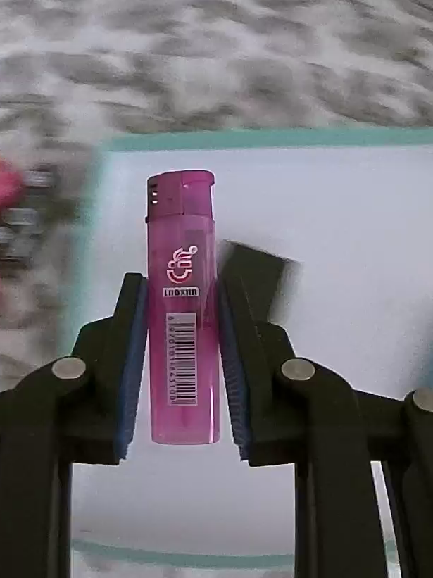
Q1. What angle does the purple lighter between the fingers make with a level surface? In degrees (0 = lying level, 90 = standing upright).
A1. 17°

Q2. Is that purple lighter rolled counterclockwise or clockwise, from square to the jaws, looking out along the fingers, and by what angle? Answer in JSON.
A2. {"direction": "CW", "degrees": 1}

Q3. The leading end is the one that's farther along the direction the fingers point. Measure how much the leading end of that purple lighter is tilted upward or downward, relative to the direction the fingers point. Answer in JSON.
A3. {"direction": "up", "degrees": 58}

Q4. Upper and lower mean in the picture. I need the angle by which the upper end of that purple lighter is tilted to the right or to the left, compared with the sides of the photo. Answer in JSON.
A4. {"direction": "right", "degrees": 1}

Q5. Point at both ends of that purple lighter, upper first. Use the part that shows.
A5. x=184, y=170 and x=181, y=444

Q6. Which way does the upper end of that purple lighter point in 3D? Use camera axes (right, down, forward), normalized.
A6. [0.00, -1.00, 0.03]

